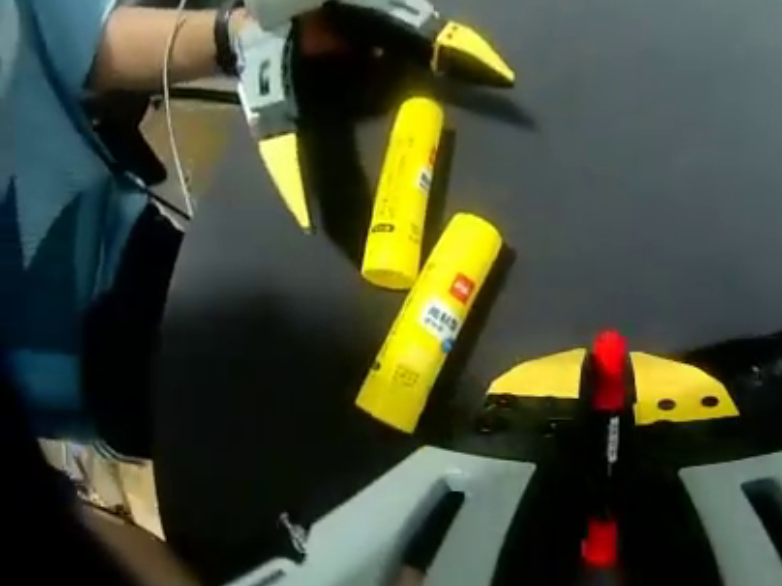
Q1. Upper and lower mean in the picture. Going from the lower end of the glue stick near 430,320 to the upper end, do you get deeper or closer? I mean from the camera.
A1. deeper

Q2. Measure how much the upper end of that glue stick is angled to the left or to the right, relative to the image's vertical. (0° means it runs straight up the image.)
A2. right by 27°

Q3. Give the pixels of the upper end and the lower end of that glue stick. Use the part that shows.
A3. 484,220 and 381,421

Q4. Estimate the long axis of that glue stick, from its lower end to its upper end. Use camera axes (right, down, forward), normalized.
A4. x=0.51, y=-0.84, z=0.18

